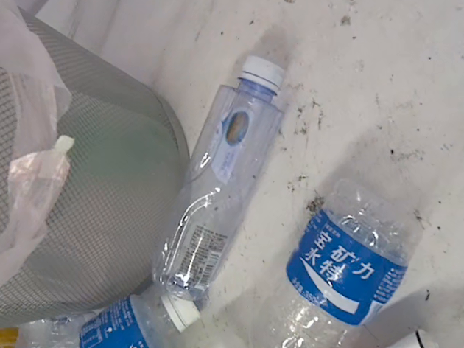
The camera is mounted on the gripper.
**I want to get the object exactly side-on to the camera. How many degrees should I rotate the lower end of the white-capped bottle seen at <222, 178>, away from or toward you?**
Turn it toward me by 1 degree.

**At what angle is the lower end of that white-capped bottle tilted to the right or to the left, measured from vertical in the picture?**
To the left by 22 degrees.

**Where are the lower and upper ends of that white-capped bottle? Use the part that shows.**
<175, 297> and <269, 60>

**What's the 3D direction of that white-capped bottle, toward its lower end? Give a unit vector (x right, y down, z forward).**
x=-0.39, y=0.92, z=0.01

